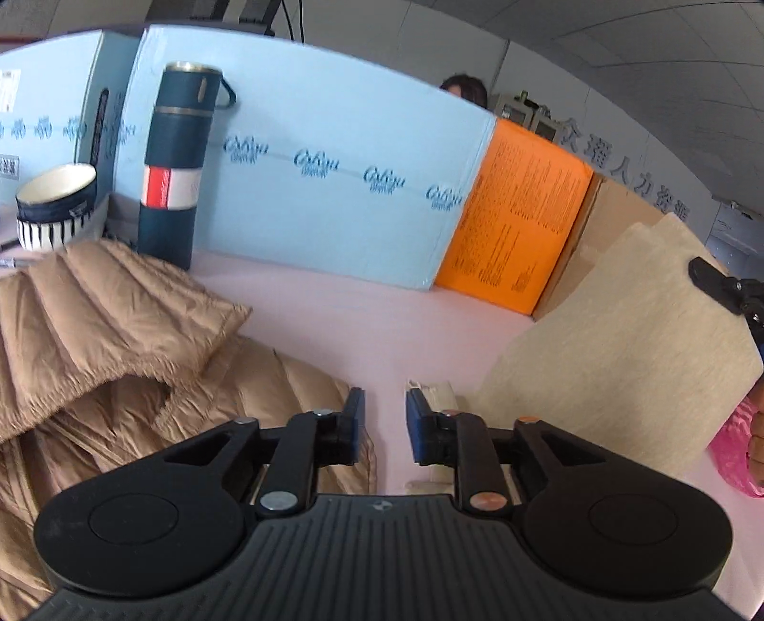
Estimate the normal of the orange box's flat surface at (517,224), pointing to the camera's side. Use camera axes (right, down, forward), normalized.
(0.00, 0.42, -0.91)
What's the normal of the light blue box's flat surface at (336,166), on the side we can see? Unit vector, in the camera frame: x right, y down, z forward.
(0.27, 0.50, -0.82)
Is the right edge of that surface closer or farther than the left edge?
farther
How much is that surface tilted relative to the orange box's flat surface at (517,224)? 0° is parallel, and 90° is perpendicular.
17 degrees
